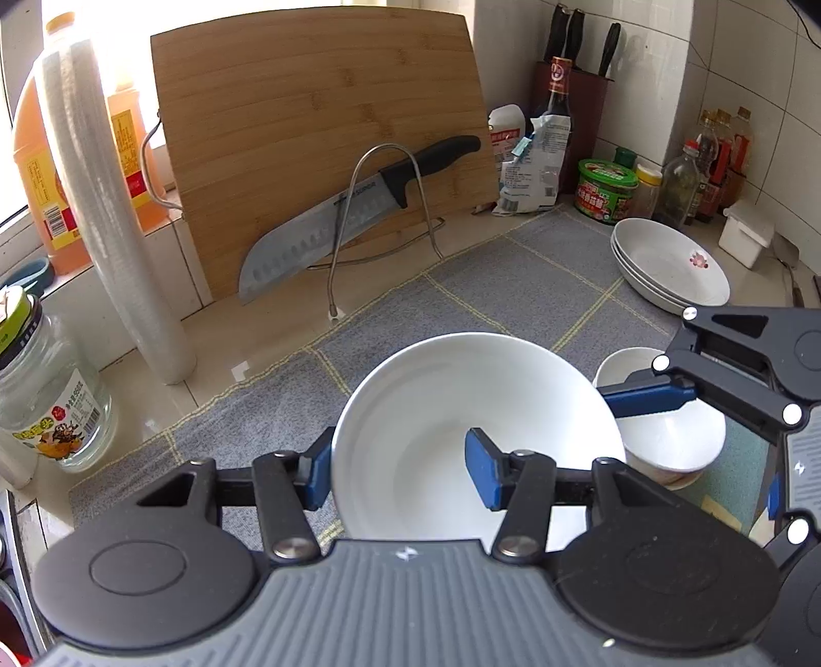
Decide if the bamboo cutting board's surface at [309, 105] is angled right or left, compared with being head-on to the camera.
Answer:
Right.
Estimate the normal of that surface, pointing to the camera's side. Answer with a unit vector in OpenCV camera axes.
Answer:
(0.58, 0.26, -0.77)
